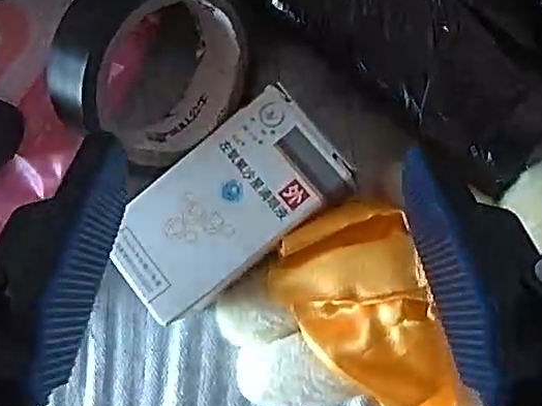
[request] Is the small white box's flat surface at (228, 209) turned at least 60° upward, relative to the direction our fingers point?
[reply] no
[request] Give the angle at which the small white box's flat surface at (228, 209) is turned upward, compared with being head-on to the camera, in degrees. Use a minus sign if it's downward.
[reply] 0
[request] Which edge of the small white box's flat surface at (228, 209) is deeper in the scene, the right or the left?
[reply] left
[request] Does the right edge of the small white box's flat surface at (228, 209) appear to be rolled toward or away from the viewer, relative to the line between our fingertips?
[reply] toward
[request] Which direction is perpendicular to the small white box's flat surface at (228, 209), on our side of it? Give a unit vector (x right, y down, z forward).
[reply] (-0.13, -0.01, -0.99)
